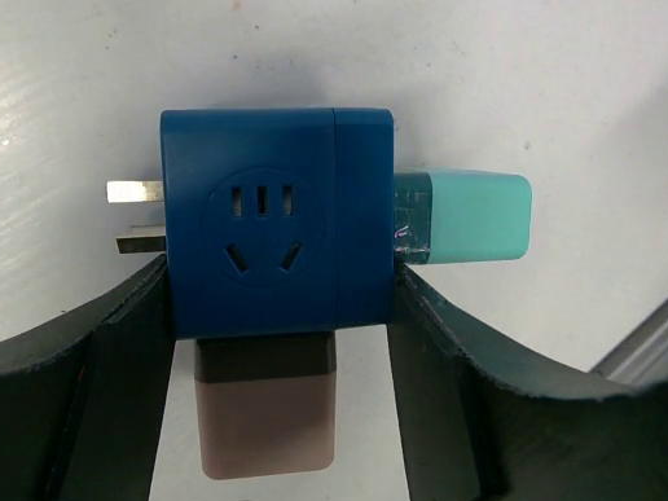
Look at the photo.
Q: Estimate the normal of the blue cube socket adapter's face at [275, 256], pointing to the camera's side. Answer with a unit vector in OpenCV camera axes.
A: [0.29, 0.19, -0.94]
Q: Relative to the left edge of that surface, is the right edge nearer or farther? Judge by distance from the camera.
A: Farther
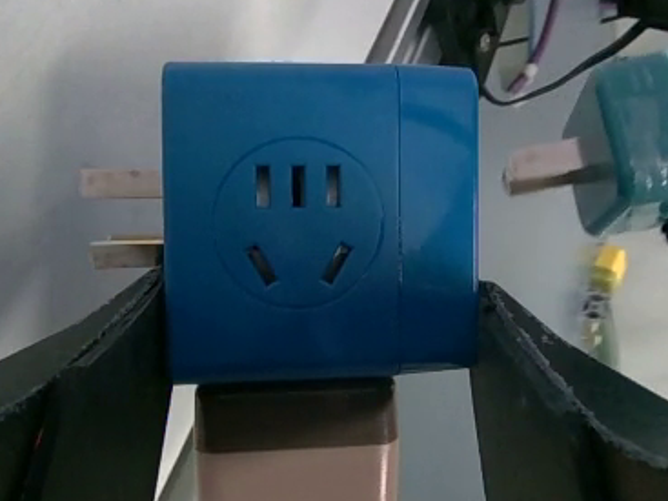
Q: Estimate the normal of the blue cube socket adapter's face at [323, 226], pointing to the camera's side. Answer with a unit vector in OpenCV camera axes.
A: [0.12, 0.06, -0.99]
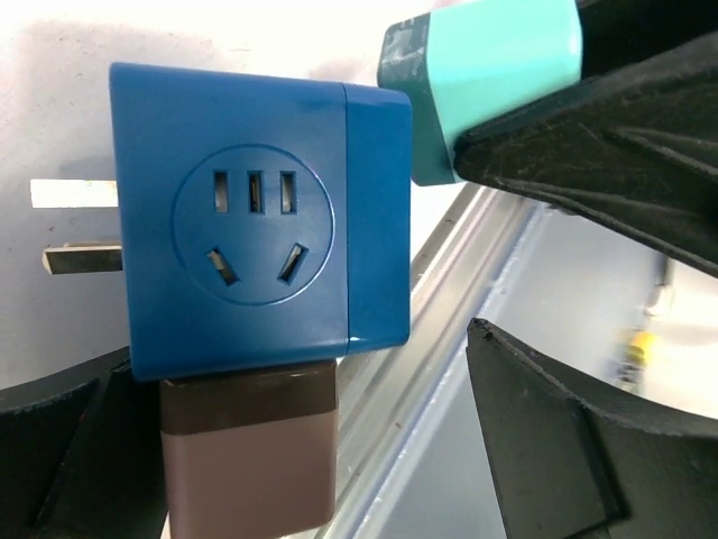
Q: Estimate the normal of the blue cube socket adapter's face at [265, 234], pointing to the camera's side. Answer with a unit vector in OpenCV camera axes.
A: [0.37, 0.11, -0.92]
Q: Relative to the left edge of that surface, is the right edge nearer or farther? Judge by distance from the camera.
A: Farther
